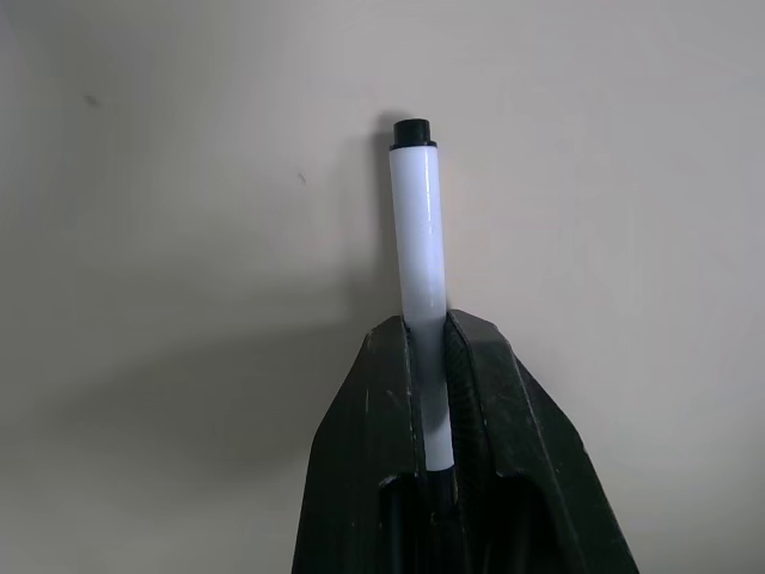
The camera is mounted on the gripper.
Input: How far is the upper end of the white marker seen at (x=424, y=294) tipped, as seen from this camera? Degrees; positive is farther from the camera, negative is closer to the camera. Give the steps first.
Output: Ends: upper (x=406, y=120); lower (x=441, y=470)
Axis, lower to upper (right, down, forward): [-0.11, -0.98, -0.17]
Result: -13
